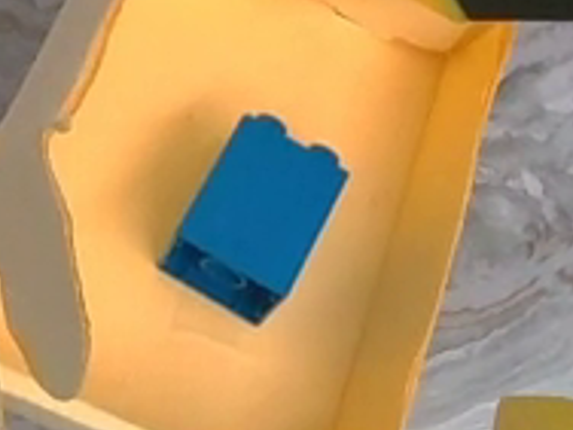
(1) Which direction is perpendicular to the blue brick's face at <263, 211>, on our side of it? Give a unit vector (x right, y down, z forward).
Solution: x=0.20, y=-0.28, z=-0.94
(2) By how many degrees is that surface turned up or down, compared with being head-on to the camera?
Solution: 16 degrees up
